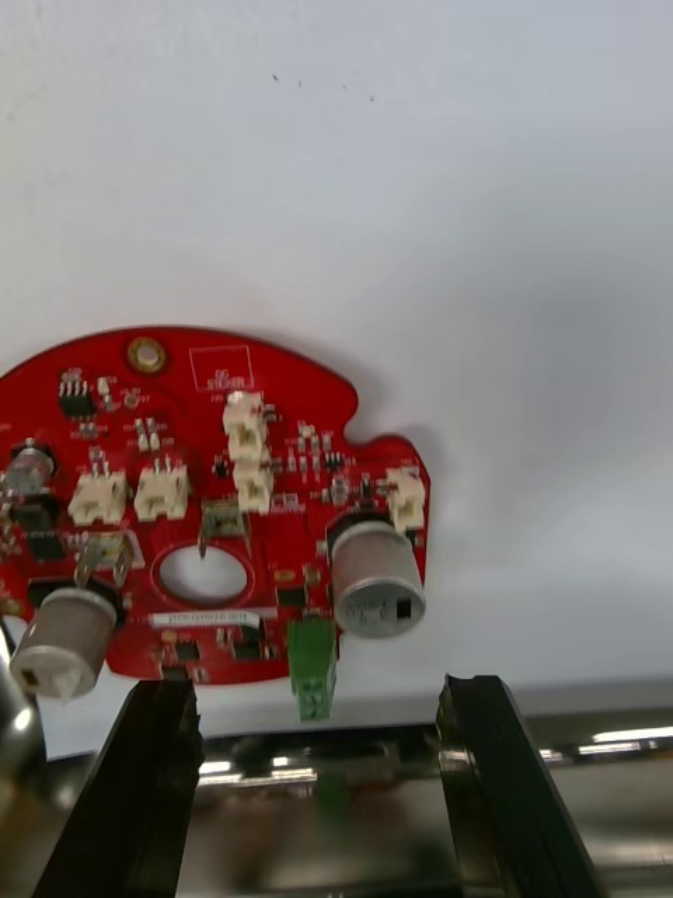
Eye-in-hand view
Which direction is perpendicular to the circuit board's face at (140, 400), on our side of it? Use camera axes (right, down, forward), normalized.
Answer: x=0.06, y=0.55, z=-0.83
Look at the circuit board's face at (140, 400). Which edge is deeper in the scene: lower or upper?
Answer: the lower edge
